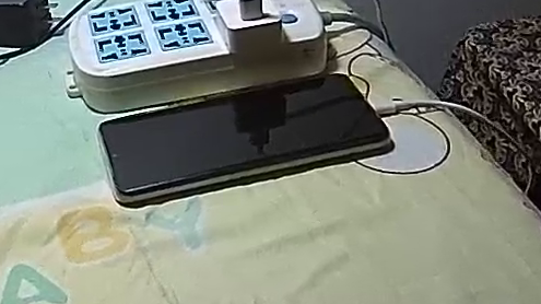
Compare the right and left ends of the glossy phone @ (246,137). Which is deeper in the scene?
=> Right.
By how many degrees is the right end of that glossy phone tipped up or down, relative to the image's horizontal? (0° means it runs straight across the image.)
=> Up by 13°.
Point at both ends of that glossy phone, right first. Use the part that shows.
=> (385,105) and (107,171)
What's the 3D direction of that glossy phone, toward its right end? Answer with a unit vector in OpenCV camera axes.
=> (0.94, -0.23, 0.27)
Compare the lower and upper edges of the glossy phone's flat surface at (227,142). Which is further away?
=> Upper.
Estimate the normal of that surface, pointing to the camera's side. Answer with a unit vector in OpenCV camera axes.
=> (-0.01, -0.80, -0.60)
